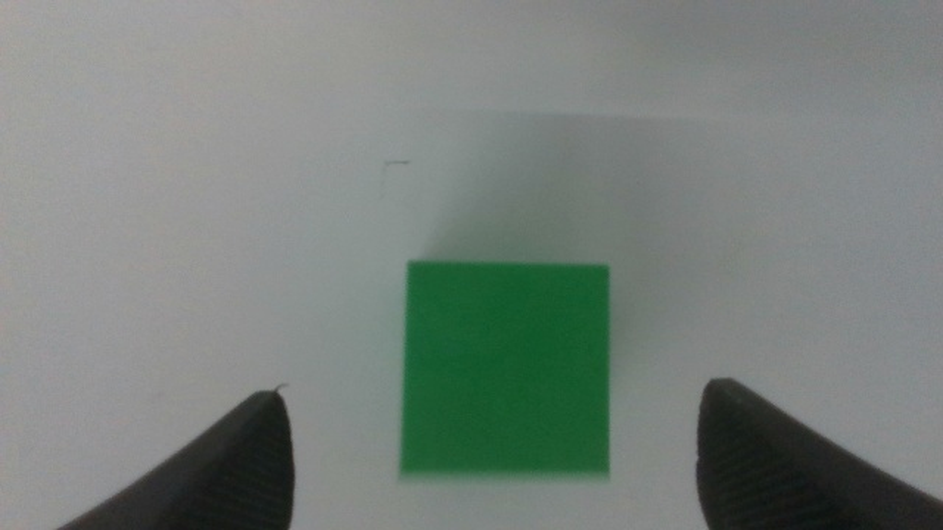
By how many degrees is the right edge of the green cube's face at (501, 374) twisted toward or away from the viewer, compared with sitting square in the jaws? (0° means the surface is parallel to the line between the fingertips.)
4 degrees away from the viewer

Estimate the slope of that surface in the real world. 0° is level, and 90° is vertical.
2 degrees

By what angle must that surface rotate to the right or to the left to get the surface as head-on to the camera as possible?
Turn it 6 degrees to the left

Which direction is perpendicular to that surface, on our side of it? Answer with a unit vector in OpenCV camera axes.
[0.05, -0.08, -1.00]

